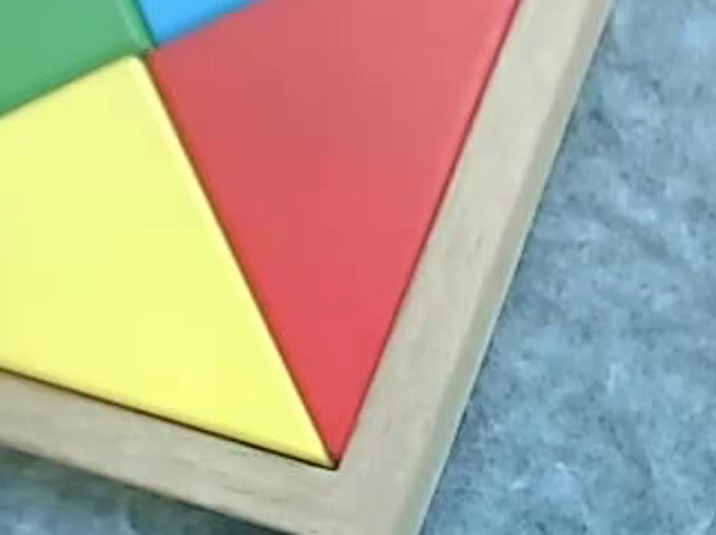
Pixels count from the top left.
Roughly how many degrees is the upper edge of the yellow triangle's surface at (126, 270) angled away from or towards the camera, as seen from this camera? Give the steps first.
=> Normal (right, down, forward): [-0.33, -0.38, -0.86]
Result: 25° away
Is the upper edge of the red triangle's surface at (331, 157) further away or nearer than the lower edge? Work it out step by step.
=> Normal (right, down, forward): [-0.32, -0.38, -0.87]
Result: further away
